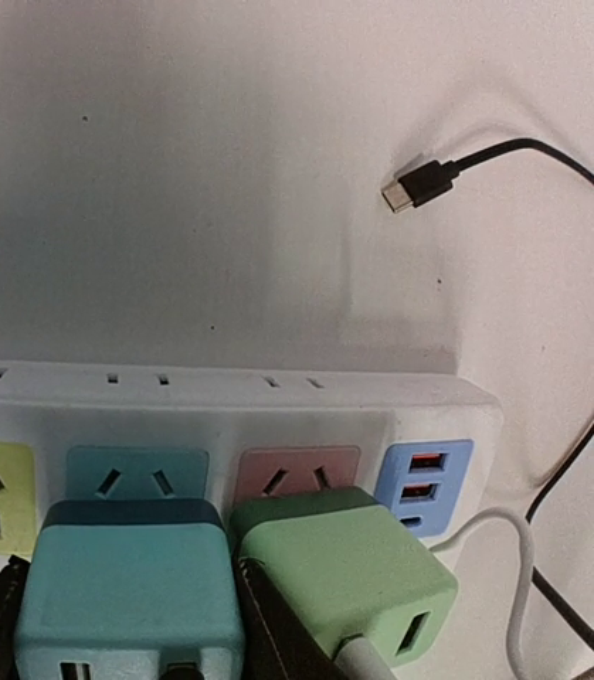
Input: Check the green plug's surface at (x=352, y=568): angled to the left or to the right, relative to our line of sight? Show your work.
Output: Normal (right, down, forward): (0.12, -0.96, -0.25)
Result: To the right
